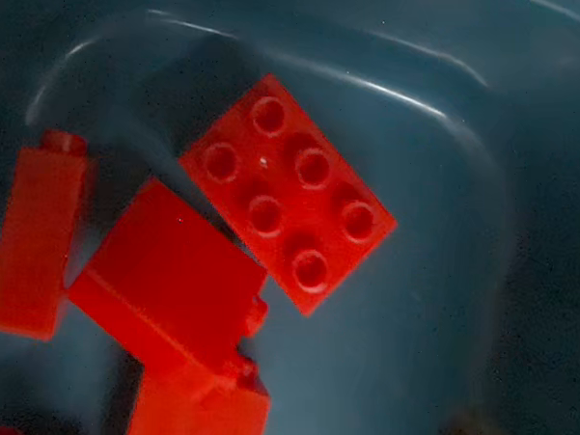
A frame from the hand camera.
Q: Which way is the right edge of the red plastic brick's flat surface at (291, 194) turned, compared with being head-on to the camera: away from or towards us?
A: Away.
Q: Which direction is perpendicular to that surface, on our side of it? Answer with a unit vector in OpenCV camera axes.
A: [0.20, 0.05, -0.98]
